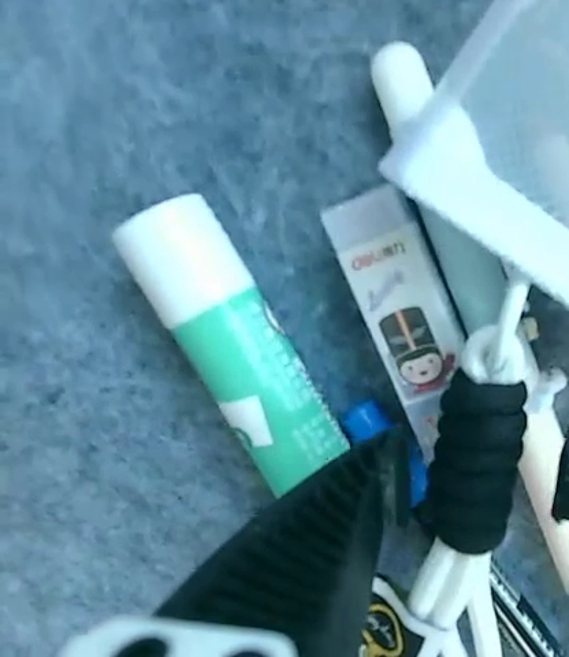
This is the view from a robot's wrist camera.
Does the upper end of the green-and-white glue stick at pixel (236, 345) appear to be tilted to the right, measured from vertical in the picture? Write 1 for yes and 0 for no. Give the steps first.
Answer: Ends: upper (151, 207); lower (314, 473)
Result: 0
